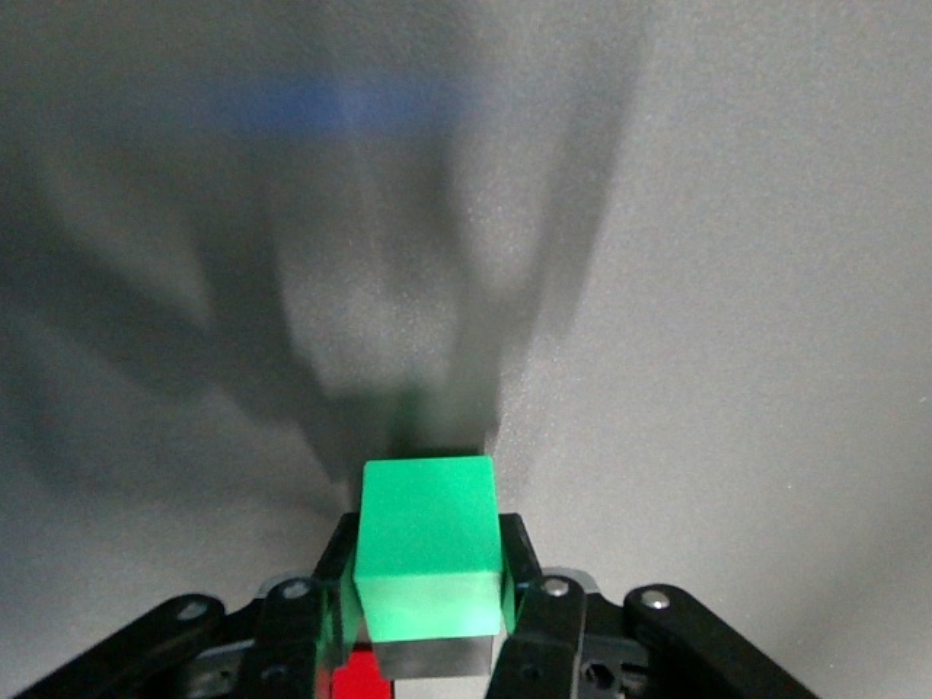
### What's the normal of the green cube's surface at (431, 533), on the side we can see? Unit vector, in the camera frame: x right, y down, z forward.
x=-0.02, y=-0.76, z=-0.65

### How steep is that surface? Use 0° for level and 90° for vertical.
86°.

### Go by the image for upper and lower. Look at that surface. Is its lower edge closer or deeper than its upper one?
Closer.

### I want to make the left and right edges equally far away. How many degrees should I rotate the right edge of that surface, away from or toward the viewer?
Turn it away from the viewer by 4°.

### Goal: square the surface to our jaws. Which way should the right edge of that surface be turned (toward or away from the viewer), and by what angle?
0°.

